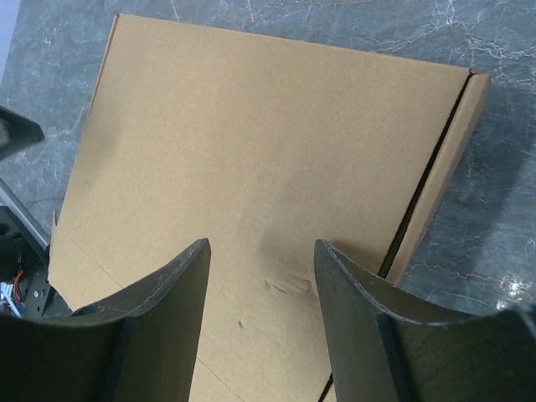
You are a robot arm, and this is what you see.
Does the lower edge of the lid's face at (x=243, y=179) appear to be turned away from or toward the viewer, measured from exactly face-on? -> toward
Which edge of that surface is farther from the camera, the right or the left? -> left
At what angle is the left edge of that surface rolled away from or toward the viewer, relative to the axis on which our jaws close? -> away by 32°
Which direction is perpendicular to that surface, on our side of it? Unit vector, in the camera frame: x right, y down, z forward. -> [-0.52, -0.08, -0.85]
